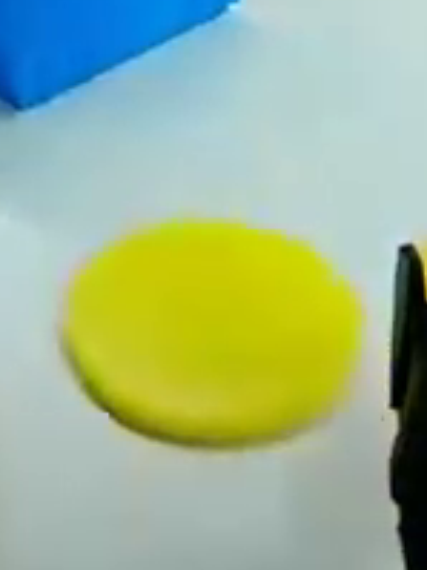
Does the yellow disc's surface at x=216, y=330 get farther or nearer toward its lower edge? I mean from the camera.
Nearer.
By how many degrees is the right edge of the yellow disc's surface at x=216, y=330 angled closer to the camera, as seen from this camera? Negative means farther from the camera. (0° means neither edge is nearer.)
-4
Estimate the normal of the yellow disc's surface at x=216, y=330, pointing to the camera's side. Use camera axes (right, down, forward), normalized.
(0.05, -0.66, -0.75)
